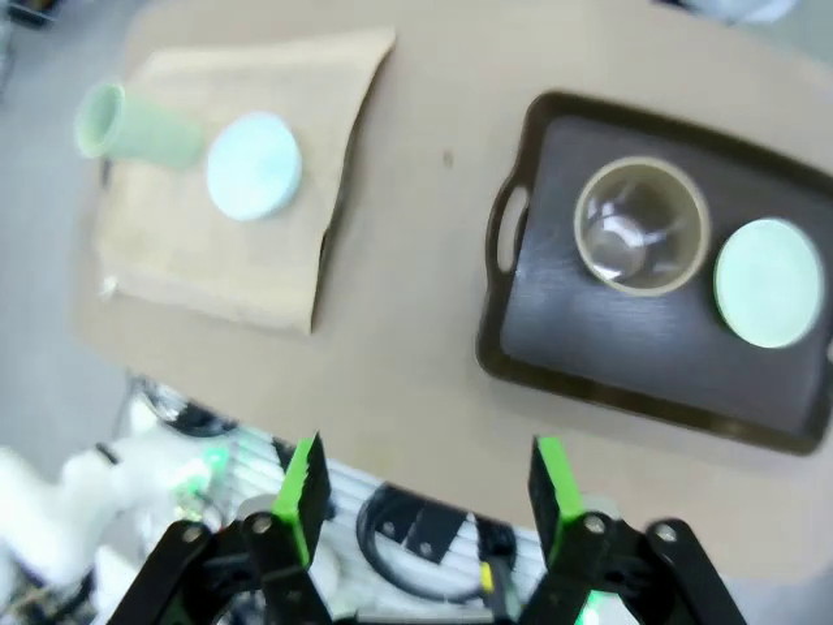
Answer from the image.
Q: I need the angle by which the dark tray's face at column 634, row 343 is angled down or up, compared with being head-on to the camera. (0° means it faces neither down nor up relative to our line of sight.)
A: 6 degrees down
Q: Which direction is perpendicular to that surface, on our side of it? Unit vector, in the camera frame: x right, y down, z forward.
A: x=-0.28, y=0.05, z=-0.96
